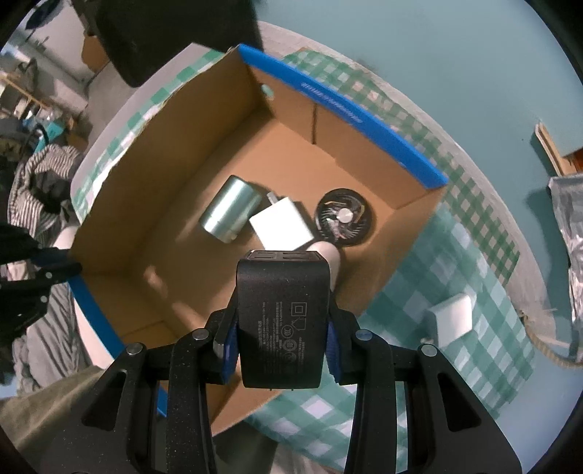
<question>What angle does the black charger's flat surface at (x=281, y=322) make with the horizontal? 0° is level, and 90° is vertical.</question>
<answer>4°</answer>
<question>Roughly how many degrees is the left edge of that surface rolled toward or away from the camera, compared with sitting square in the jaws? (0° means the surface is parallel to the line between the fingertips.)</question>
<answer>away from the camera by 1°</answer>
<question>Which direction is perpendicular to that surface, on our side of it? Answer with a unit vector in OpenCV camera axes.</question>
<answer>(0.02, -0.08, -1.00)</answer>
